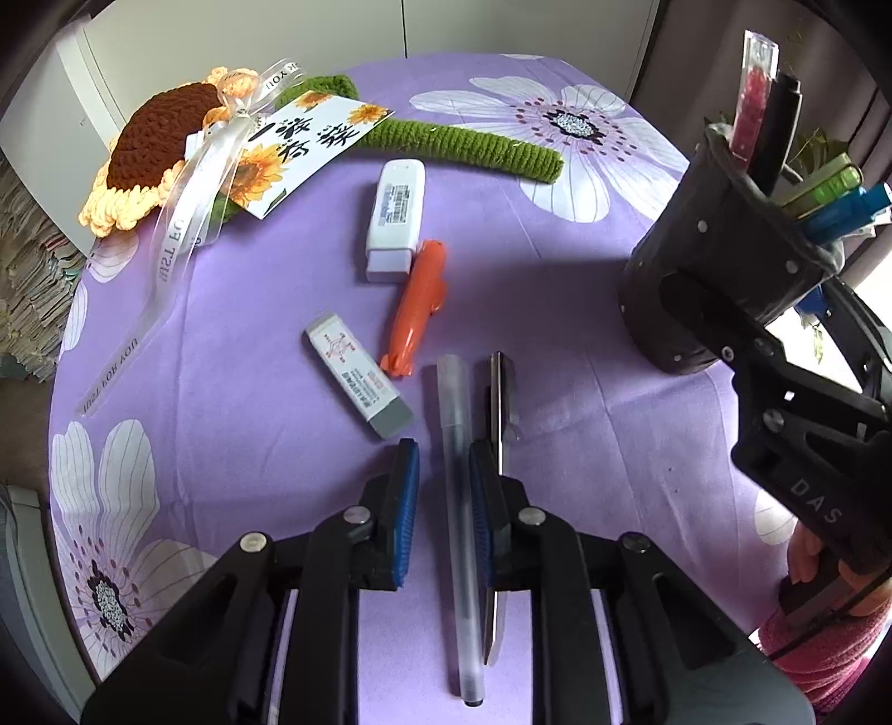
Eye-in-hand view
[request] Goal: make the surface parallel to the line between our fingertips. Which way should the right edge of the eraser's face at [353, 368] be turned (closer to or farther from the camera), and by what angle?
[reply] 0°
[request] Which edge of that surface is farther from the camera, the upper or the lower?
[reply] upper
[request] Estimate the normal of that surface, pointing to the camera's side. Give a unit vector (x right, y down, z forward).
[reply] [0.00, -0.40, -0.92]
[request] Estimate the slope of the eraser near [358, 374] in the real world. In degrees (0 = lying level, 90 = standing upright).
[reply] 1°
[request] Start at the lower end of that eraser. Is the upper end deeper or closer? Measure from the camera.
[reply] deeper
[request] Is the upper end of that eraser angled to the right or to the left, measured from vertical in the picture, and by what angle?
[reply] 35° left
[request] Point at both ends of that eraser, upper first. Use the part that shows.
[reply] [319, 317] and [398, 430]
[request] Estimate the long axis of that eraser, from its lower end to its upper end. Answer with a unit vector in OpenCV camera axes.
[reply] [-0.62, -0.73, 0.30]
